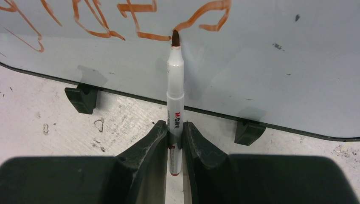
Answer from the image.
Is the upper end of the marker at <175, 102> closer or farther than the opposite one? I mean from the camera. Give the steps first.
Ends: upper <175, 29>; lower <175, 175>
Axis, lower to upper (right, down, forward): x=0.02, y=-0.78, z=-0.62
Result: Closer

